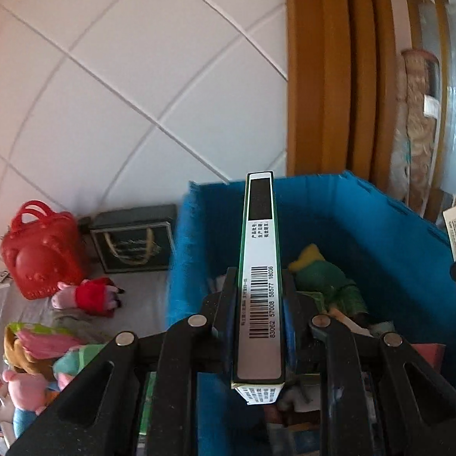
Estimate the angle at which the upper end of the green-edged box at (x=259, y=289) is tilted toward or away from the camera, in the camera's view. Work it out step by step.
Ends: upper (x=261, y=171); lower (x=256, y=405)
Axis, lower to upper (right, down, forward): x=0.12, y=-0.66, z=0.74
Result: 45° away

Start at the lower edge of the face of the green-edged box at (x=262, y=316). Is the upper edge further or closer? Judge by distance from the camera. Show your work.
Normal (right, down, forward): x=-0.14, y=-0.77, z=-0.63
Result: Further

